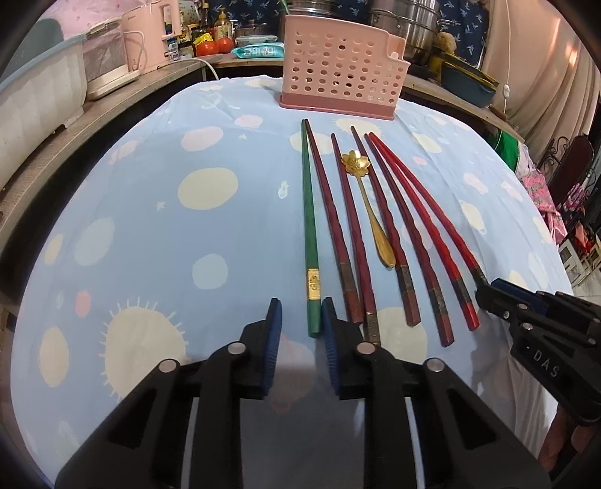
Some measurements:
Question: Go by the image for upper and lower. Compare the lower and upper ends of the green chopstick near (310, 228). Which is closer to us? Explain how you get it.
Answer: Ends: upper (303, 119); lower (315, 337)
Axis, lower to upper (right, down, forward): [-0.02, -0.82, 0.57]
Result: lower

